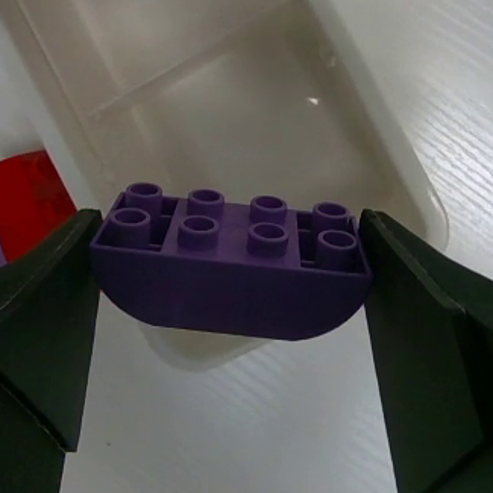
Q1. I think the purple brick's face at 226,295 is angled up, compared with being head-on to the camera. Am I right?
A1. No

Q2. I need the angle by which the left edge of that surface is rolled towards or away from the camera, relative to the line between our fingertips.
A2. Away by 4 degrees

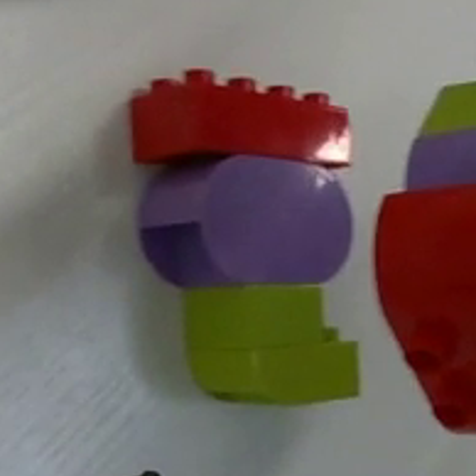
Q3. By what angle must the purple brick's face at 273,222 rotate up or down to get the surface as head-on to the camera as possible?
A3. Turn it down by 6 degrees

